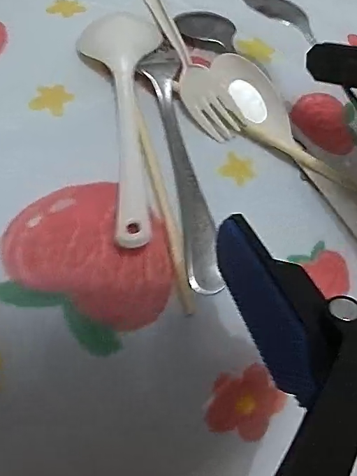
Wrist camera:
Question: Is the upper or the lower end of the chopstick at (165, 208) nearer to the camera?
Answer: lower

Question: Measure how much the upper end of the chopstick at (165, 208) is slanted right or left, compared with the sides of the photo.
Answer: left by 15 degrees

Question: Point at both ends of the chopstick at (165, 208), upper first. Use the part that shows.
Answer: (135, 102) and (191, 314)

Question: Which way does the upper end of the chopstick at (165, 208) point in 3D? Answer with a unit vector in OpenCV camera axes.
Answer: [-0.25, -0.90, 0.37]

